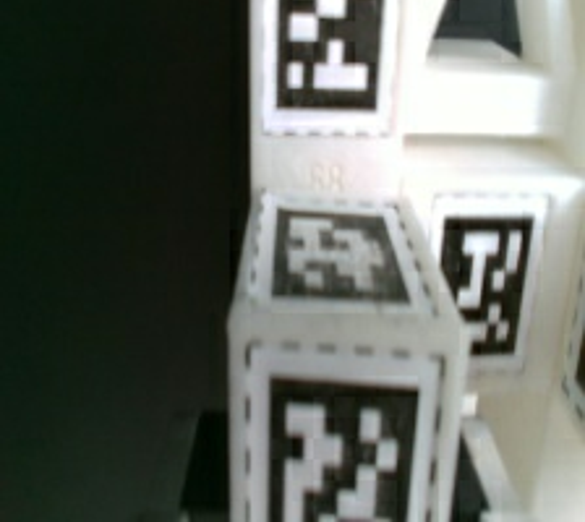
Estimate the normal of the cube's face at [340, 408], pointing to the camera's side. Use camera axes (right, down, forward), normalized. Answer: x=0.01, y=0.36, z=-0.93
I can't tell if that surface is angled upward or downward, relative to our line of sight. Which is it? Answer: Downward
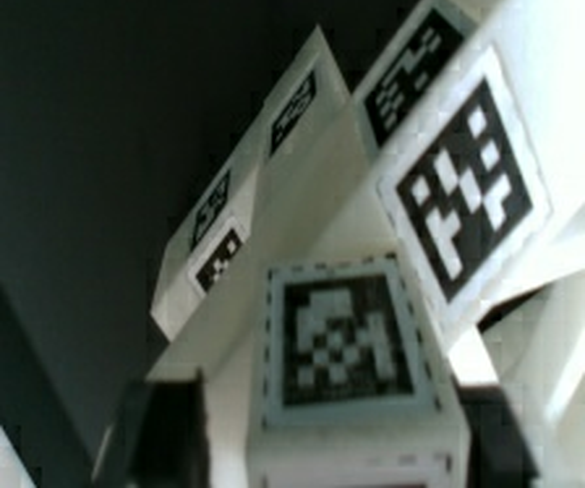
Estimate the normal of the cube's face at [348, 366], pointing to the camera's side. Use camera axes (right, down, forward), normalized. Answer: x=-0.01, y=-0.89, z=-0.45
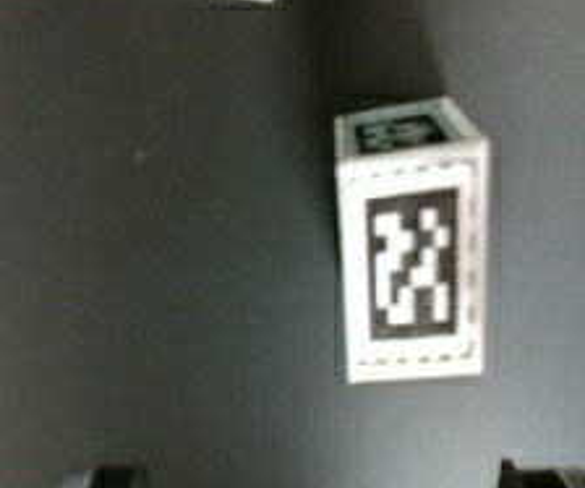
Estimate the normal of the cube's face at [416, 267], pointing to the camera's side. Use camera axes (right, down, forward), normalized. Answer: x=-0.08, y=0.31, z=-0.95
